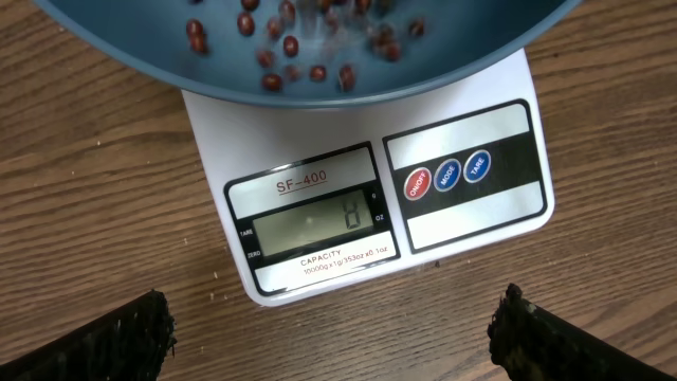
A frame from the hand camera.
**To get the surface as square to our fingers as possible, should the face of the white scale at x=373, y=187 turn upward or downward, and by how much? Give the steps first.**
Normal (right, down, forward): (0.06, 0.13, -0.99)
Fingers: (0.01, -0.44, 0.90)
Result: turn it downward by 19°

